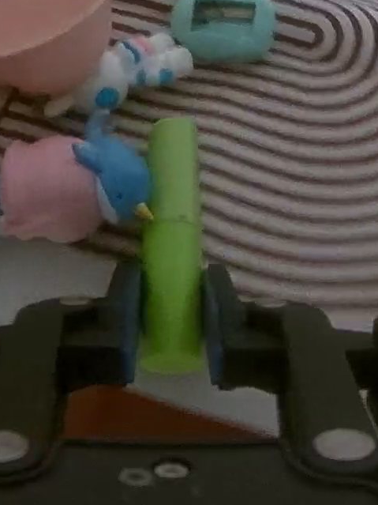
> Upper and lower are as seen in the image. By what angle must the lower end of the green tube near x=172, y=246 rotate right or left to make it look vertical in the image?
Turn it 2° right
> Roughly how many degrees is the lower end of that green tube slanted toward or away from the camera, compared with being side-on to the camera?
51° toward
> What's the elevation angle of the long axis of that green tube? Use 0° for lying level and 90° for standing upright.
22°
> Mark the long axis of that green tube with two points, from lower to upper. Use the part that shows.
x=169, y=373 and x=176, y=117
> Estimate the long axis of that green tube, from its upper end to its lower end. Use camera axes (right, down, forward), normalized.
x=0.00, y=0.67, z=-0.74
